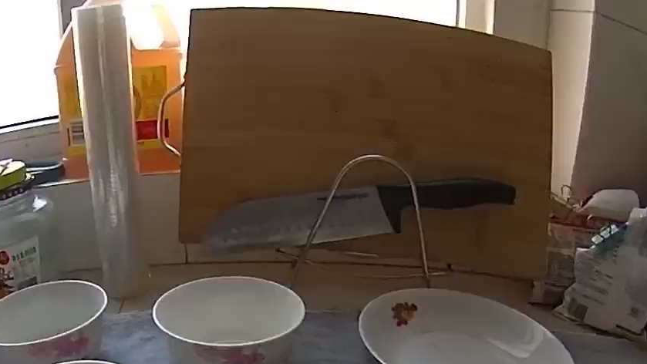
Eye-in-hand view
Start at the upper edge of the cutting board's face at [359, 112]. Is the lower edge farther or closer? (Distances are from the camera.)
closer

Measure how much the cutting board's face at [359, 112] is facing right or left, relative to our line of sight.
right by 6 deg

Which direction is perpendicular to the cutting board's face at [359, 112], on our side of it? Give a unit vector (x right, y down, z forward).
(0.03, -0.13, -0.99)

